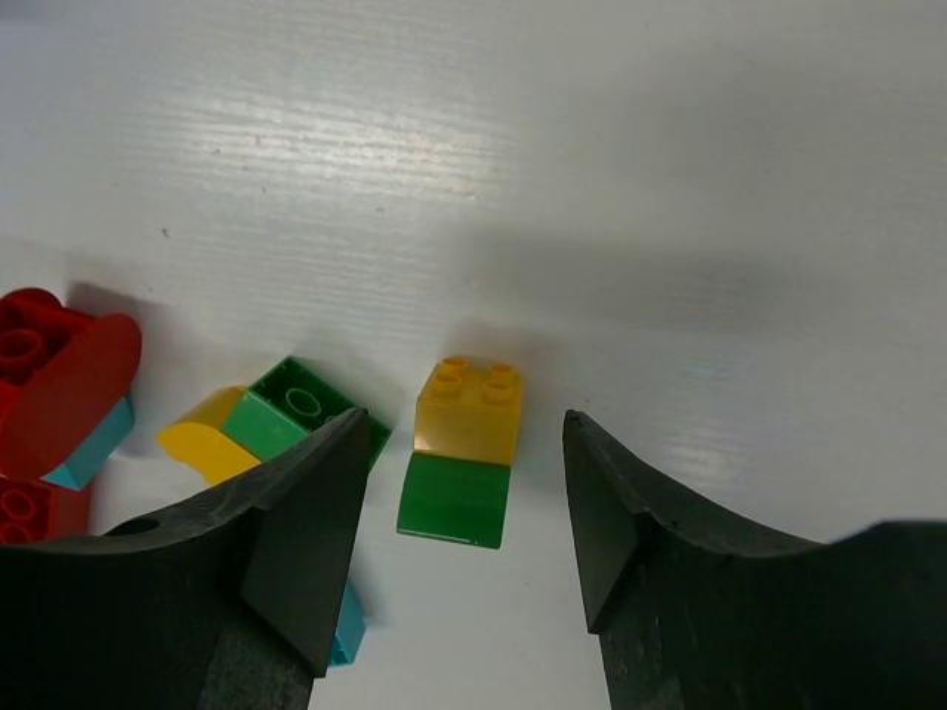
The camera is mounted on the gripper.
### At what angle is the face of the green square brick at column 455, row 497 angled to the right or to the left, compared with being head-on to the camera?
to the right by 1°

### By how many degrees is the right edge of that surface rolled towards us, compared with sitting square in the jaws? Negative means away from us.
-4

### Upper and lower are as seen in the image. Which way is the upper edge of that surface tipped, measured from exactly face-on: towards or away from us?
away from us

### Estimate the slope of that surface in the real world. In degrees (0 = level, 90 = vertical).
48°

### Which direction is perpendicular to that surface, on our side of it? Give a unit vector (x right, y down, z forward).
x=0.05, y=-0.48, z=-0.87

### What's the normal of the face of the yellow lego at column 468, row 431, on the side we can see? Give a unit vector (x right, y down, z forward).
x=-0.10, y=0.26, z=-0.96

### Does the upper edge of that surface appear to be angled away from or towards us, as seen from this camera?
towards us

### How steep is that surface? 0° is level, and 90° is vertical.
4°

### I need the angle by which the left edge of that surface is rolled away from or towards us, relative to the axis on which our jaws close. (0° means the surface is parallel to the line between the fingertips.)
away from us by 4°

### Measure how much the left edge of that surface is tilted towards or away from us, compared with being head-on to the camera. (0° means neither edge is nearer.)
away from us by 6°

